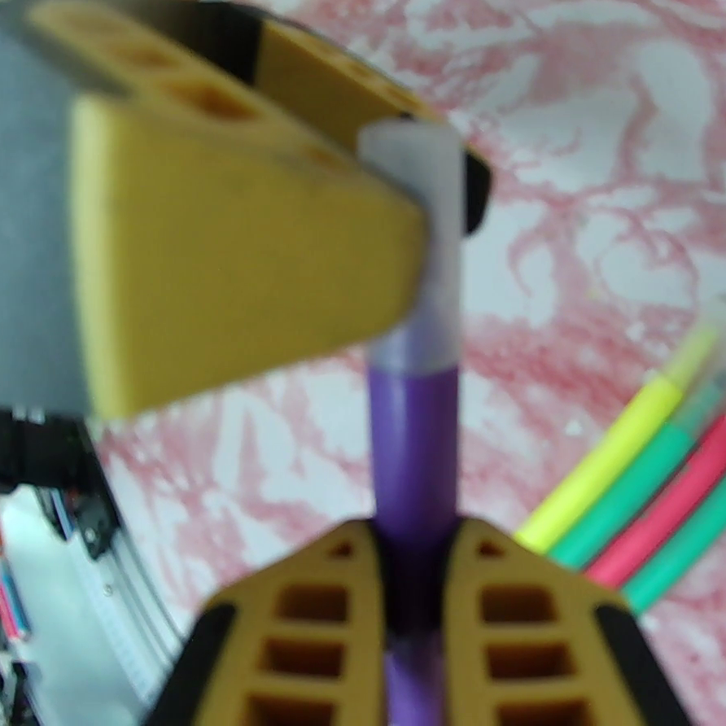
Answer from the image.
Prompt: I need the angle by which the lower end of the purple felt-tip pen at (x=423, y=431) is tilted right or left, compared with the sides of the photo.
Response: Left by 4°.

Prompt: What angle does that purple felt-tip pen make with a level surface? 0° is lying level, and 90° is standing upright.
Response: 18°.

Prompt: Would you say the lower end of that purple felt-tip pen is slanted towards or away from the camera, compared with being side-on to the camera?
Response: Away.

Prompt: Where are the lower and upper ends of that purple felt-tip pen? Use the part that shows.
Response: (x=403, y=725) and (x=441, y=122)

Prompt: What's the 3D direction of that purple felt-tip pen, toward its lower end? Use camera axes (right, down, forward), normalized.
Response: [-0.04, 0.97, 0.22]

